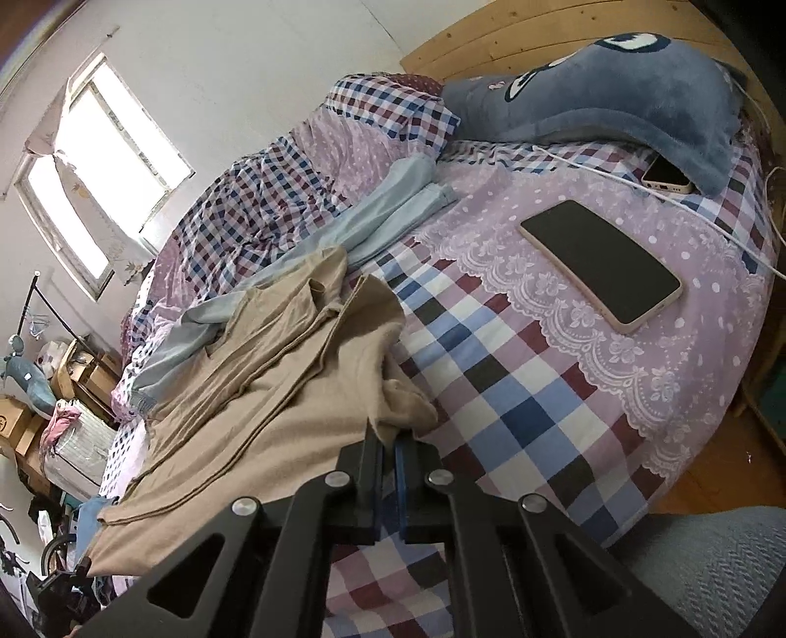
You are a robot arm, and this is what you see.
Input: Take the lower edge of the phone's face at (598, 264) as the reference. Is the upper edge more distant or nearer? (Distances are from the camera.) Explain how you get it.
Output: Normal (right, down, forward): x=-0.47, y=-0.62, z=-0.63
Result: more distant
